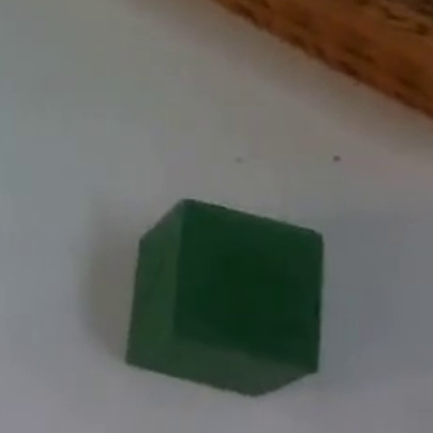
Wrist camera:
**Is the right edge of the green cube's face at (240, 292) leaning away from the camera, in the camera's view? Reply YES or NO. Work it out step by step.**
Normal (right, down, forward): [0.33, -0.34, -0.88]
Result: YES

